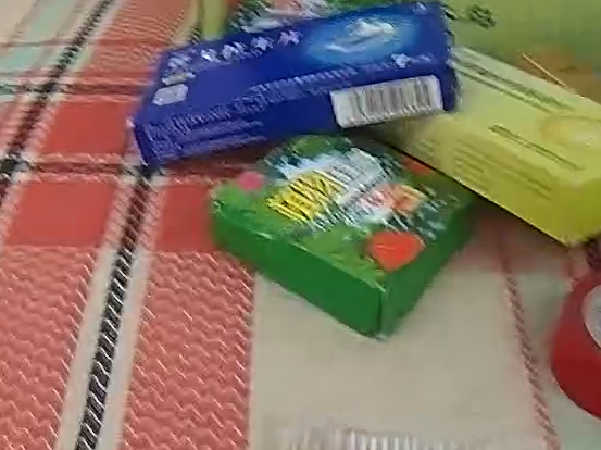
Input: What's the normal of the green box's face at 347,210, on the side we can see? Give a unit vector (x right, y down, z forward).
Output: x=0.10, y=-0.75, z=-0.65
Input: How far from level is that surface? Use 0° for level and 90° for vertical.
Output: 2°.
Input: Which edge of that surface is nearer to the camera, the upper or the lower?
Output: The lower edge.
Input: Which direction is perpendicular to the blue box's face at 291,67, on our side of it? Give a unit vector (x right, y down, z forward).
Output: x=-0.25, y=-0.74, z=-0.62
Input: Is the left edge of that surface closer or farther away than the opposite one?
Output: Farther away.
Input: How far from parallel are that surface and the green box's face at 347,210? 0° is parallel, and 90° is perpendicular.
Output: 20°.
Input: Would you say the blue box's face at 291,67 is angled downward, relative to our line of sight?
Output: No.
